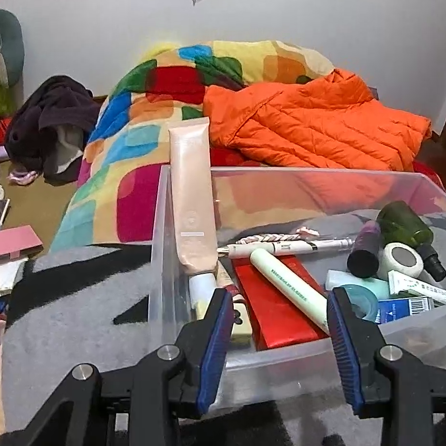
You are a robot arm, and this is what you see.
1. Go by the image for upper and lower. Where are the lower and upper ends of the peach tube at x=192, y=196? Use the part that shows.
x=197, y=273 and x=190, y=119
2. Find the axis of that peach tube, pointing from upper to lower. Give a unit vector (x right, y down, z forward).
(0.09, 0.96, -0.26)
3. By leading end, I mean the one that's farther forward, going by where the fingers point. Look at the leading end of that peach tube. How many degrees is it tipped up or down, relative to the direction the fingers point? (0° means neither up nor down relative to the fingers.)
61 degrees up
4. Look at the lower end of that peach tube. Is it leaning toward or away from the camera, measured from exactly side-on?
toward the camera
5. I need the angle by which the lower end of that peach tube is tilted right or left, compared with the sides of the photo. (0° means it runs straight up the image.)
3 degrees right
